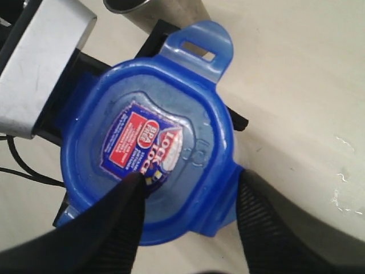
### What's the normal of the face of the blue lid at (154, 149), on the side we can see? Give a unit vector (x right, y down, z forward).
x=-0.38, y=-0.14, z=-0.91

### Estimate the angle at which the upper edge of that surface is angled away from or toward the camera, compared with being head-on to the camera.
6 deg away

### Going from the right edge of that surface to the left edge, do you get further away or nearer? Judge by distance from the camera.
further away

